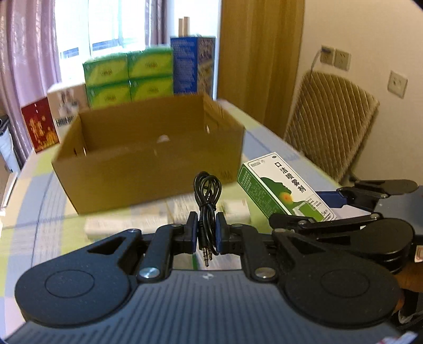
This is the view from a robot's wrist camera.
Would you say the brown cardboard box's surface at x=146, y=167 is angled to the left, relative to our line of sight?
No.
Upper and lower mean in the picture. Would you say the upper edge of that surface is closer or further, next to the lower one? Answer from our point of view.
Closer.
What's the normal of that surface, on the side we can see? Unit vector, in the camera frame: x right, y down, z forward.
[0.36, 0.61, -0.70]
